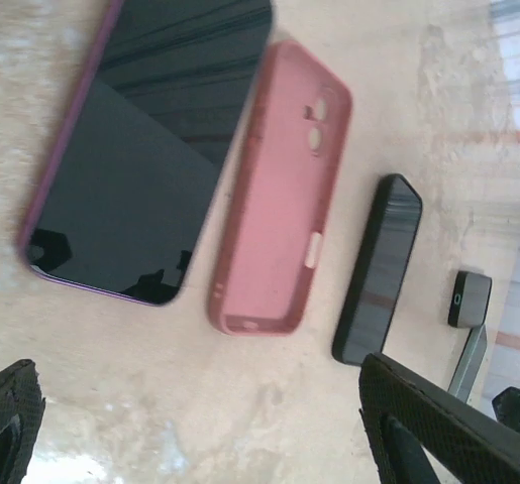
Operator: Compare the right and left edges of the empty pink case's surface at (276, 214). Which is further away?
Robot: Right.
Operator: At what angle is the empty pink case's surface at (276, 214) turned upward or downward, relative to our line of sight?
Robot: 10 degrees down.
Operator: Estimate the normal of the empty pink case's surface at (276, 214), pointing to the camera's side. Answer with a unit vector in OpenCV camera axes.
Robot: x=0.77, y=0.15, z=-0.62
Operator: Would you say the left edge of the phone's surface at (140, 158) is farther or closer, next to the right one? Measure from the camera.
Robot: Closer.
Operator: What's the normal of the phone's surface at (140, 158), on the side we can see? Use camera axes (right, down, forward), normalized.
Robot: x=0.77, y=0.17, z=-0.61
